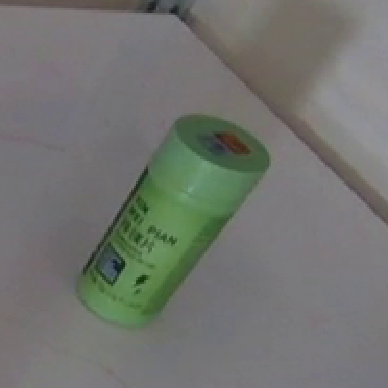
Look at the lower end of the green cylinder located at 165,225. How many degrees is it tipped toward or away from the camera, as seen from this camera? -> 28 deg away.
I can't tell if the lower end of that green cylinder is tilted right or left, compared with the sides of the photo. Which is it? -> Left.
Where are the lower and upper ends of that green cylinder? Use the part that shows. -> 105,318 and 232,123
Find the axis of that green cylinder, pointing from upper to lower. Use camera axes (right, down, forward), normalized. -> [-0.45, 0.79, 0.42]
